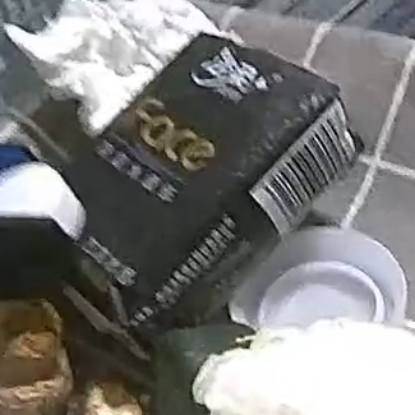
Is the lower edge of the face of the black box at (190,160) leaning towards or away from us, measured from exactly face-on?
towards
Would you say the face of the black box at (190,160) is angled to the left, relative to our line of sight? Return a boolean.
true
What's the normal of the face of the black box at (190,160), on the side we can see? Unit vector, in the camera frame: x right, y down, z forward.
(-0.39, -0.55, -0.74)
